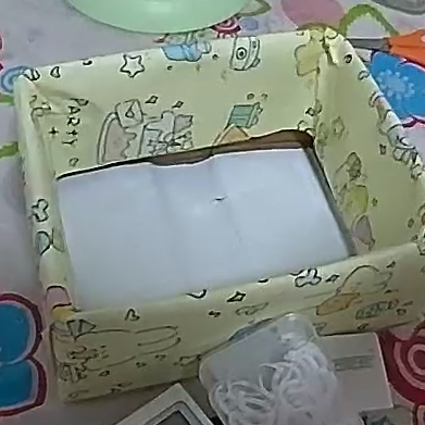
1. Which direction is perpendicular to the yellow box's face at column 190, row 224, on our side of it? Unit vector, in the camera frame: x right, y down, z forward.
x=0.15, y=-0.56, z=-0.82
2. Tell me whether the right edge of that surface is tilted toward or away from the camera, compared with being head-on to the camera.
Away from the camera
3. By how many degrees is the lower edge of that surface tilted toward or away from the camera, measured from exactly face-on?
33° toward the camera
